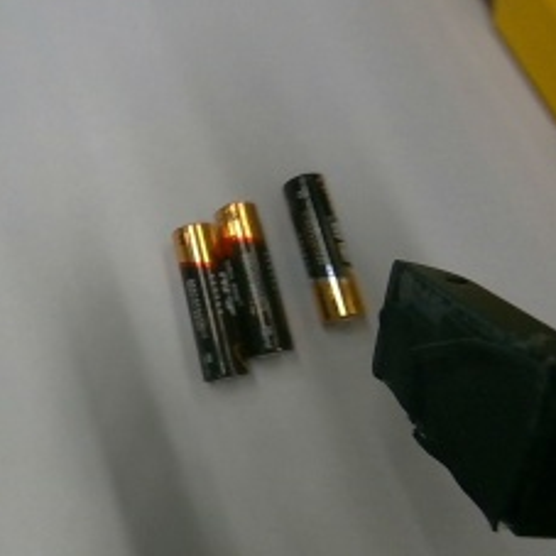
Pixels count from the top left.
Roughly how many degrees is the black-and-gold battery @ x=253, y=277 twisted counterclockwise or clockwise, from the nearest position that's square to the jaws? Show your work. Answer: Ends: upper x=231, y=203; lower x=275, y=352
Axis, lower to upper (right, down, forward): [-0.28, -0.94, 0.19]
Fingers: [-0.27, -0.34, 0.90]
Result: CCW by 15°.
